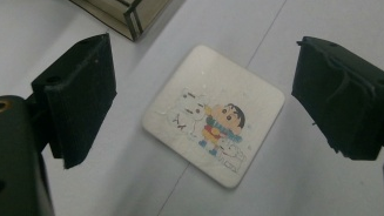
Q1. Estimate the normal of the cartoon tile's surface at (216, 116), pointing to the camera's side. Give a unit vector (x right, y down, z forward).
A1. [-0.04, -0.23, -0.97]

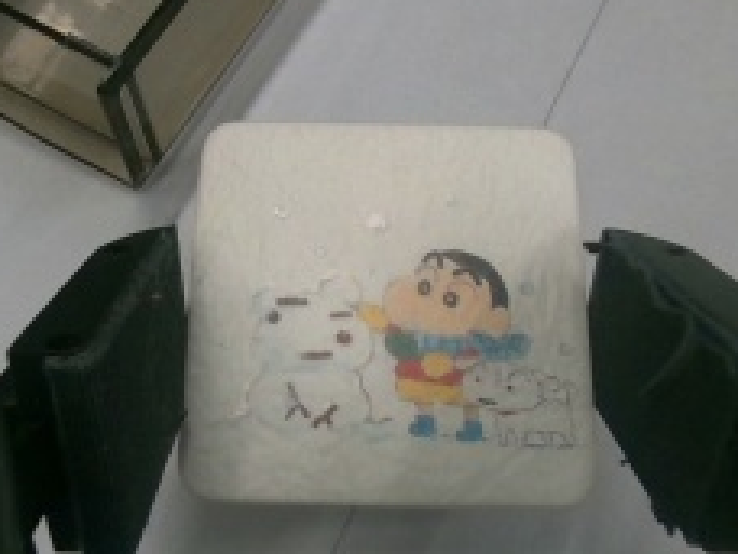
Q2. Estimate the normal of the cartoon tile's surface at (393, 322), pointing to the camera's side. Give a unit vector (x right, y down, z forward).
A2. [0.01, -0.34, -0.94]

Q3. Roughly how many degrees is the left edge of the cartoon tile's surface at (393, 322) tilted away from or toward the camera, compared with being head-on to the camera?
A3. 2 degrees toward.

